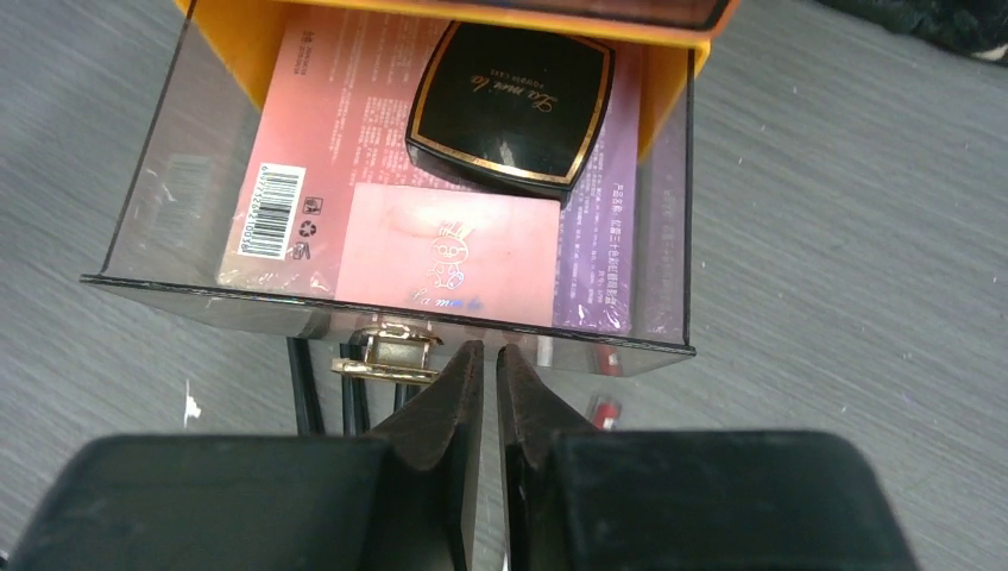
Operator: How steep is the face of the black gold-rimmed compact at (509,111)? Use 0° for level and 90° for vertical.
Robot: 4 deg
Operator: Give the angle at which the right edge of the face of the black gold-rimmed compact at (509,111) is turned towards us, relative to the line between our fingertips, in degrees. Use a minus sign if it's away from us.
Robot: -1
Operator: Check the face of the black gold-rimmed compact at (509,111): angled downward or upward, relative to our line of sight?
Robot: upward
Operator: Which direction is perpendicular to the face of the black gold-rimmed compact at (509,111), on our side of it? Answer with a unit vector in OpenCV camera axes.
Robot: [0.03, -0.20, -0.98]
